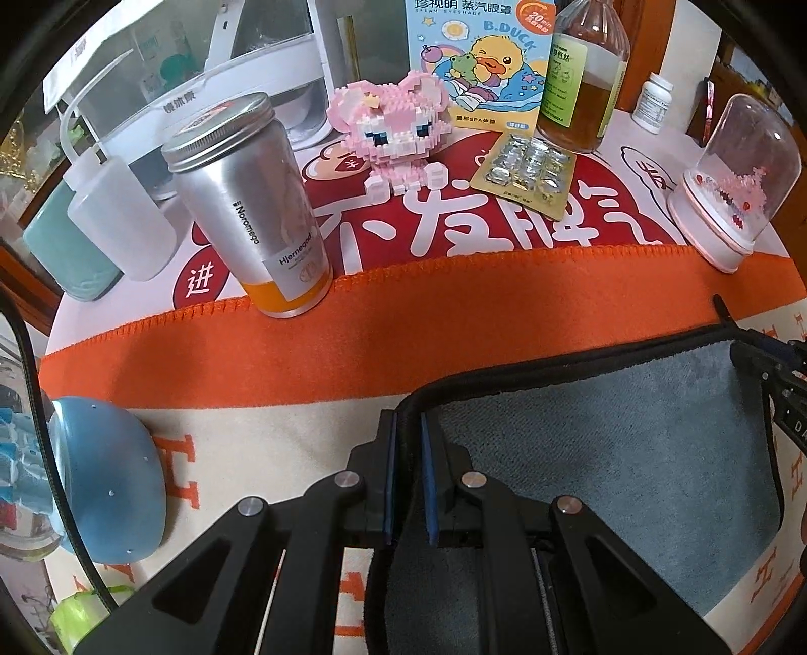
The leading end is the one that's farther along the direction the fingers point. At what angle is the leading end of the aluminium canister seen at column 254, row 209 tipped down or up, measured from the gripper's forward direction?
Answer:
Down by 47 degrees.
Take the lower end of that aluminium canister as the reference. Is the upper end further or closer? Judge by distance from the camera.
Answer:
Closer.
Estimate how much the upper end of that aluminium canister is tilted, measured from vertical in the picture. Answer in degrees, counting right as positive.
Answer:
-24
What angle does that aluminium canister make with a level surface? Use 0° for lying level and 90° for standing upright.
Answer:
82 degrees.
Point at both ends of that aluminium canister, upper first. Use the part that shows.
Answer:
column 211, row 106 and column 304, row 312
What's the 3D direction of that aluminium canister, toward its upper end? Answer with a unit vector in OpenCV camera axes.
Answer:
x=-0.07, y=-0.56, z=-0.82
